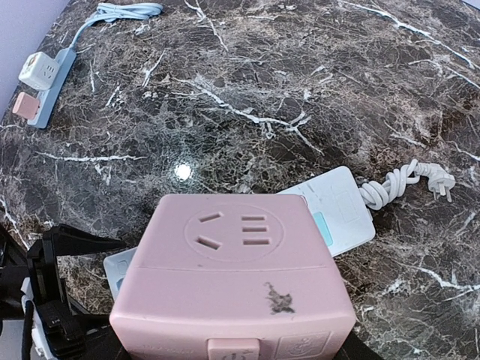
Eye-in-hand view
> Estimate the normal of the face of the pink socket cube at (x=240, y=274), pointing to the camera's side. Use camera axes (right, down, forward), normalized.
[0.02, -0.89, -0.45]
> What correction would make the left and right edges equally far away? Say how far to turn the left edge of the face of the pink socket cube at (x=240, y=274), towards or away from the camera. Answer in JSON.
{"turn": "away", "degrees": 2}
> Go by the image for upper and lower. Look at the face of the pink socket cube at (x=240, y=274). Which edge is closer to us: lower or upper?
The lower edge.
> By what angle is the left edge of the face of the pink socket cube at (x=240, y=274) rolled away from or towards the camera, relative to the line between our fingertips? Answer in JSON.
{"direction": "towards", "degrees": 1}
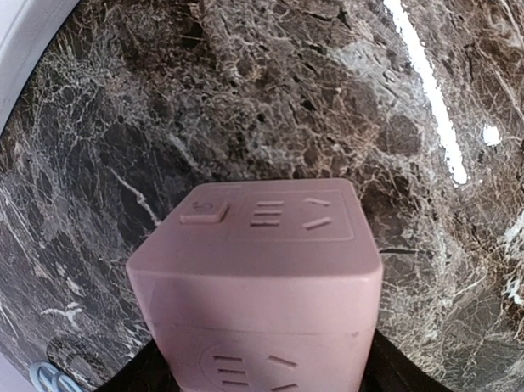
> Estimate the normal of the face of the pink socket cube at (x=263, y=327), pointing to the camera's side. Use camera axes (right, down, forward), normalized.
[-0.10, 0.35, -0.93]
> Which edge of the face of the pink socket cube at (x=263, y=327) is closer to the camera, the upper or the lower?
The upper edge.
